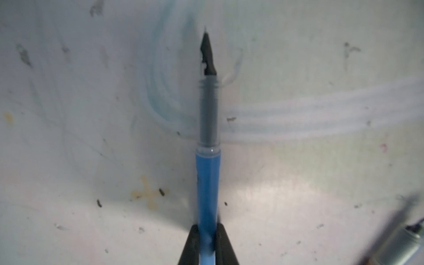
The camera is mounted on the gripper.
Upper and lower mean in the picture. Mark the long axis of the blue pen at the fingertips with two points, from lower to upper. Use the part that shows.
x=206, y=264 and x=209, y=31
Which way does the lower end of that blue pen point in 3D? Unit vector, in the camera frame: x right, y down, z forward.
(-0.01, 0.99, 0.17)
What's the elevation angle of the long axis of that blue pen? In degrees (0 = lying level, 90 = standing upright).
8 degrees
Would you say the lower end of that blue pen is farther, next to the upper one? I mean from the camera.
Yes
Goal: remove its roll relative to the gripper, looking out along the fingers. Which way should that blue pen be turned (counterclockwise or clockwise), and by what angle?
0 degrees
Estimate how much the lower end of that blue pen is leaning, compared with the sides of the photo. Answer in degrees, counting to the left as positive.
1
